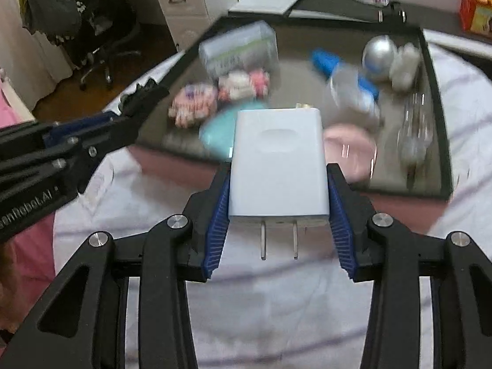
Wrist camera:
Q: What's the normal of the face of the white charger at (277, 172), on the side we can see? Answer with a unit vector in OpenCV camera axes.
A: x=-0.17, y=-0.34, z=-0.93
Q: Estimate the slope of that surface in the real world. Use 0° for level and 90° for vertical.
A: 11 deg
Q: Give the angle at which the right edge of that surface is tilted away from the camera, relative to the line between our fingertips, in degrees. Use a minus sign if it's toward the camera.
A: -4
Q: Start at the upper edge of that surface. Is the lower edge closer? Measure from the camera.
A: yes
